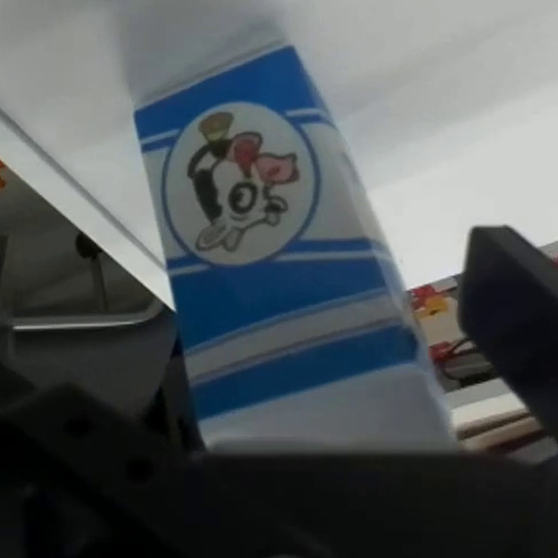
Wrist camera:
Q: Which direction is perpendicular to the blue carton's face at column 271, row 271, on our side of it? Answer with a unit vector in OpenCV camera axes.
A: [-0.28, -0.36, -0.89]
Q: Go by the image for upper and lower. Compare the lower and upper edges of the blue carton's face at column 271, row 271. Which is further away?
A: Upper
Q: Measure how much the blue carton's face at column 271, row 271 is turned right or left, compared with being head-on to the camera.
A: Left by 18 degrees
